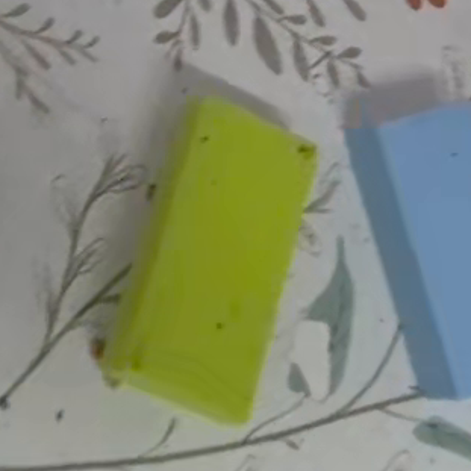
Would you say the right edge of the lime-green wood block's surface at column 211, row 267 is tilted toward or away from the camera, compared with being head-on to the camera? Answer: Away from the camera
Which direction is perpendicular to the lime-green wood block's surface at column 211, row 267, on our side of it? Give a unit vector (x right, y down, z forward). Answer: x=0.40, y=-0.13, z=-0.90
